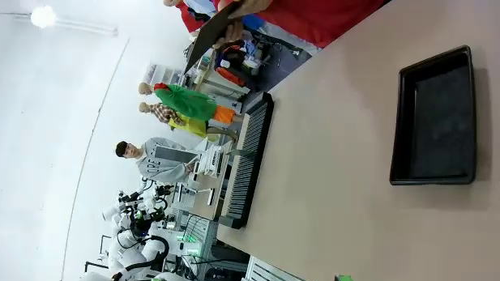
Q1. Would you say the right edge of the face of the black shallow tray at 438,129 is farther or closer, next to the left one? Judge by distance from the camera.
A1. closer

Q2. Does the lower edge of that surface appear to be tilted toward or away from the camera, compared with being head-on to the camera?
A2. toward

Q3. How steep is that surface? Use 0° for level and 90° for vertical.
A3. 2 degrees

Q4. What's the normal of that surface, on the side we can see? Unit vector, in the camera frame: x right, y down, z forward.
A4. (-0.92, -0.30, -0.26)

